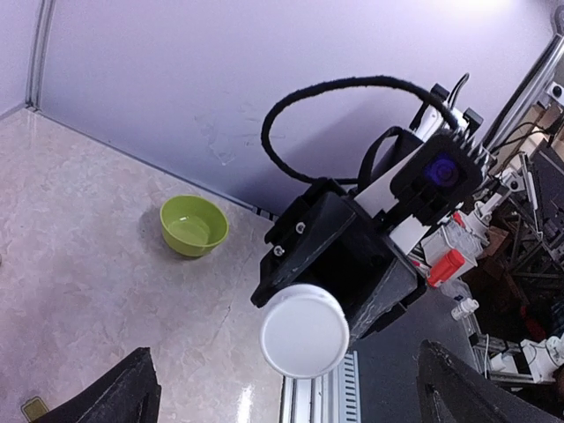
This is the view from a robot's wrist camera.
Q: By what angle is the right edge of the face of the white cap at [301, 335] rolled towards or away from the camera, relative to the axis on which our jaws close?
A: 3° towards
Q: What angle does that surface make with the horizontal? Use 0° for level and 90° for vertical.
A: 51°
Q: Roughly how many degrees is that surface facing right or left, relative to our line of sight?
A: 0°
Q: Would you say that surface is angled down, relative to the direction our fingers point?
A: no
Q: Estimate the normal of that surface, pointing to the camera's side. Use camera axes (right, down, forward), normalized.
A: (-0.06, -0.16, -0.99)
